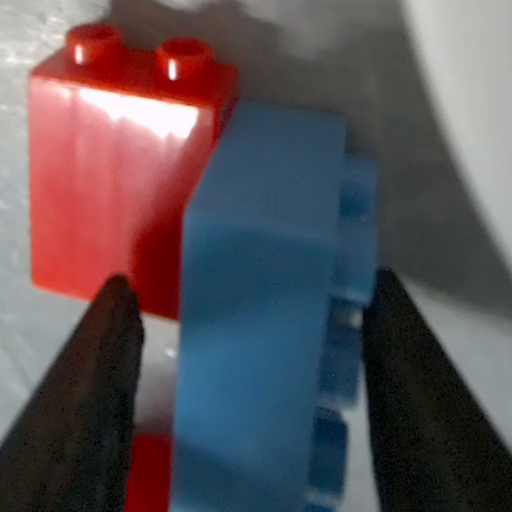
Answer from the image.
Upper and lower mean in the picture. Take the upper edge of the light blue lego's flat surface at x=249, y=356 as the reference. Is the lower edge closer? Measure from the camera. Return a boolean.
False
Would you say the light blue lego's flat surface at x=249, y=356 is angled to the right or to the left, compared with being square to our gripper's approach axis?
To the left.
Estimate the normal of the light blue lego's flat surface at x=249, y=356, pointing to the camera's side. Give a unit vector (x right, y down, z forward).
(-0.13, 0.56, -0.82)
